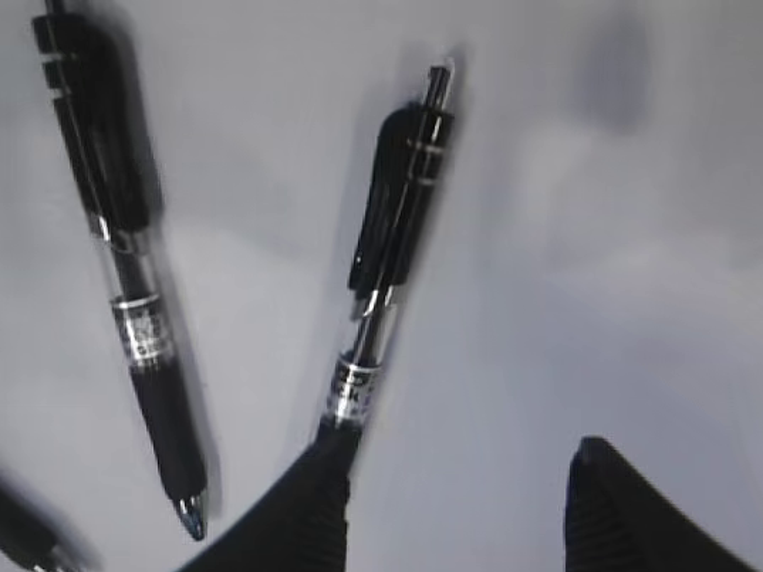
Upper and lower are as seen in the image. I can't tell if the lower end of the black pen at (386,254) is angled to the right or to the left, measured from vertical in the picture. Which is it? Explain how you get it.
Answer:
Ends: lower (338,441); upper (435,61)
Result: left
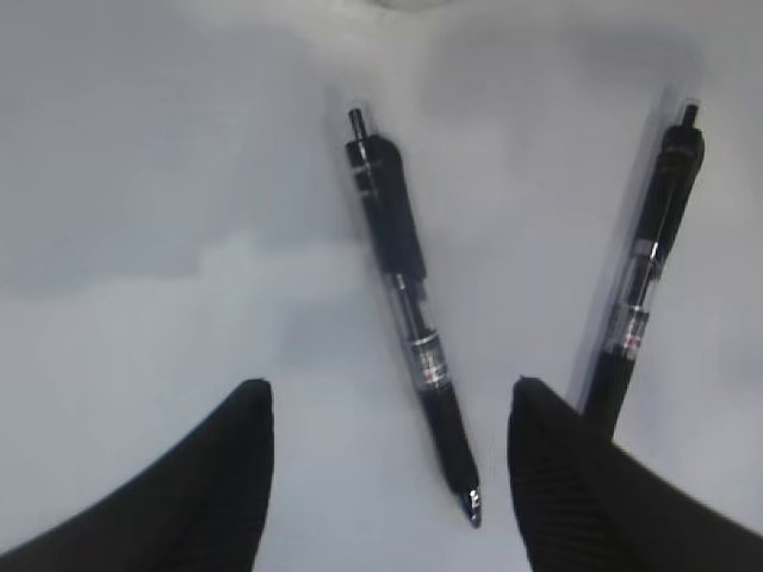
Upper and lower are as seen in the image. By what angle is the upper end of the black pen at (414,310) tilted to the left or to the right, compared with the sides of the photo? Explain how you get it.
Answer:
Ends: upper (362,106); lower (471,528)
Result: left by 15°
